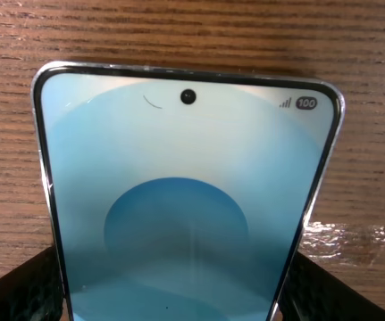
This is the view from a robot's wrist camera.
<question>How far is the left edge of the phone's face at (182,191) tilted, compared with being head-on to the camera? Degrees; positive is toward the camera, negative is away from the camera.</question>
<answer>1</answer>
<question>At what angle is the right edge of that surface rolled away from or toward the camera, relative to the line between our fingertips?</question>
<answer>0 deg</answer>
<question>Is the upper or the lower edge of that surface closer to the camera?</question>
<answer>Upper</answer>
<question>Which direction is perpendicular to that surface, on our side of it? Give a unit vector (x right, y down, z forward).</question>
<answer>x=0.05, y=0.43, z=-0.90</answer>
